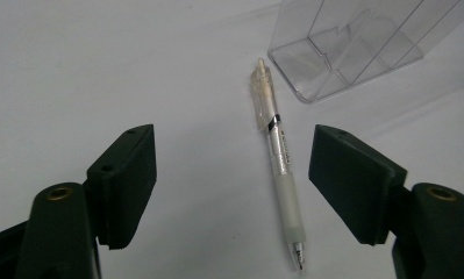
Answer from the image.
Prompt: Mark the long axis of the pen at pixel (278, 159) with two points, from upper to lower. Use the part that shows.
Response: (256, 59) and (302, 269)

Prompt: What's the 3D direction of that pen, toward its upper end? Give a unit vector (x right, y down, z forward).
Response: (-0.13, -0.91, 0.40)

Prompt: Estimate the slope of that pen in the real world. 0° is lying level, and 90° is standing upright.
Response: 1°

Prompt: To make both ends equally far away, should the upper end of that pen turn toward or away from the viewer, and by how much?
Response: turn it 21° toward the viewer

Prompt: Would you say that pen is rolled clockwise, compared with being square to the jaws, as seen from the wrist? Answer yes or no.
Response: no

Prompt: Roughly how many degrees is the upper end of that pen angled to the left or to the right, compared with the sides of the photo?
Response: 12° to the left

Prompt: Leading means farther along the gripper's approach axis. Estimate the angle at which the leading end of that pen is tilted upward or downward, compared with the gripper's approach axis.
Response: 48° upward

